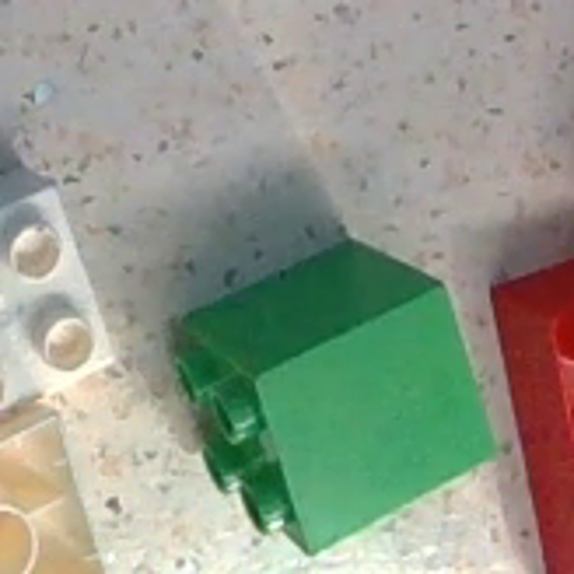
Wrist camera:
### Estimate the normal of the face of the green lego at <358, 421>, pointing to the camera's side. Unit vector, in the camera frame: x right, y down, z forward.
[0.43, 0.23, -0.87]

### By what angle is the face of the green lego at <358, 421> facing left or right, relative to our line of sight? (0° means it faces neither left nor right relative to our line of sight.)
right by 29 degrees

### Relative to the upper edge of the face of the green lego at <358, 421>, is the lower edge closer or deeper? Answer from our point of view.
deeper

